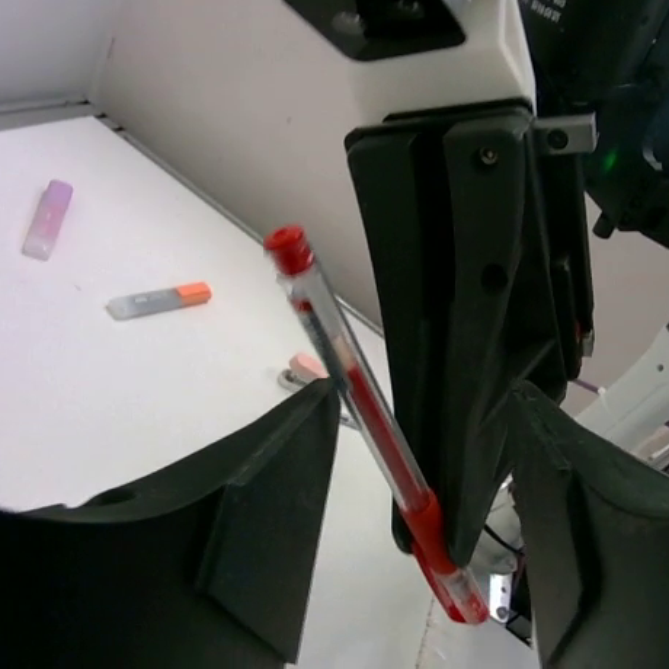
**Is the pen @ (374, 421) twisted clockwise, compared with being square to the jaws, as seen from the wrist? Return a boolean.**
False

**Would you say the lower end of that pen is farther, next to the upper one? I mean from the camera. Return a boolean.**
True

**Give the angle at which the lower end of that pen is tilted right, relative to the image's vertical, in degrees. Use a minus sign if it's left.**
25

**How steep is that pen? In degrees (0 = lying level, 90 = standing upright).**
38°.

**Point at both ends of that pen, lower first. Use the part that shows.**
(473, 628) and (283, 227)

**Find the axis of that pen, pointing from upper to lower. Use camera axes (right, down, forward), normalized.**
(0.36, 0.78, 0.51)

